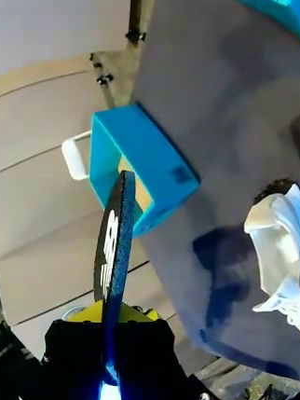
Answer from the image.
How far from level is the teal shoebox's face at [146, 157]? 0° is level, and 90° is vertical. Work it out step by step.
Normal (right, down, forward): x=0.31, y=-0.43, z=-0.85
Up: x=-0.81, y=0.36, z=-0.46
Result: 89°.
